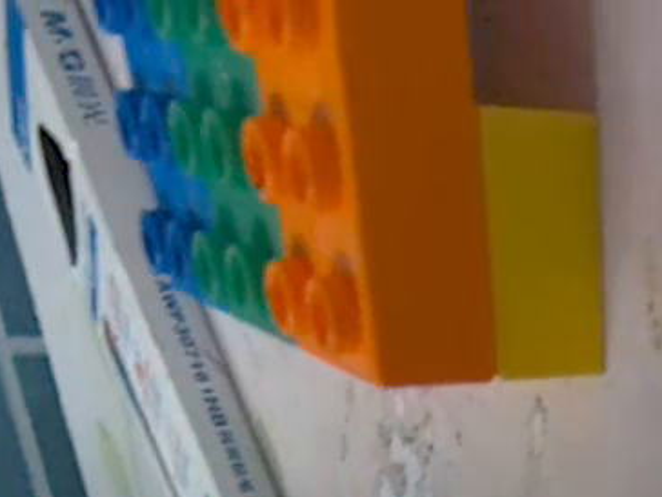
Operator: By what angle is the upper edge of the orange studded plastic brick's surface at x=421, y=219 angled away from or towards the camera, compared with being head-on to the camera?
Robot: 4 degrees towards
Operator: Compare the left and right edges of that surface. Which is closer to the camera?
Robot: left
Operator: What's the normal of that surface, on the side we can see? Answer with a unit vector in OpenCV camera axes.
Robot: (0.33, 0.08, -0.94)
